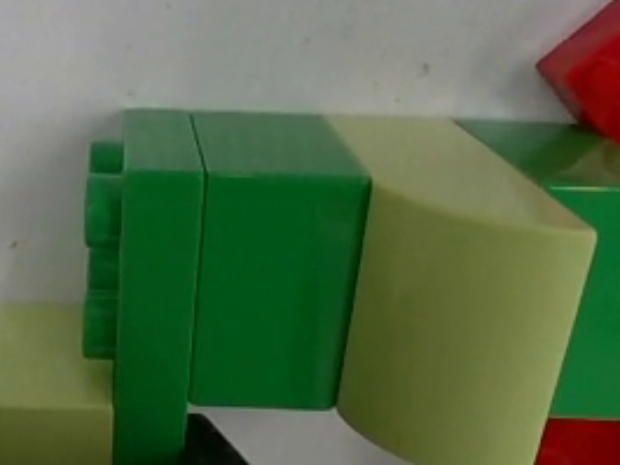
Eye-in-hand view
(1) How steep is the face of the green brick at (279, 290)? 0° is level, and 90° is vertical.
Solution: 3°.
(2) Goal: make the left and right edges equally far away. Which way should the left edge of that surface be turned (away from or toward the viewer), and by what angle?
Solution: Turn it 7° away from the viewer.
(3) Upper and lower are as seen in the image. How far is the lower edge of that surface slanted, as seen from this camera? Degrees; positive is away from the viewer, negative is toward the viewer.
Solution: 25
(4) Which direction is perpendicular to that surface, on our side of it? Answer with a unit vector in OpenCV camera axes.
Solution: x=0.14, y=0.36, z=-0.92
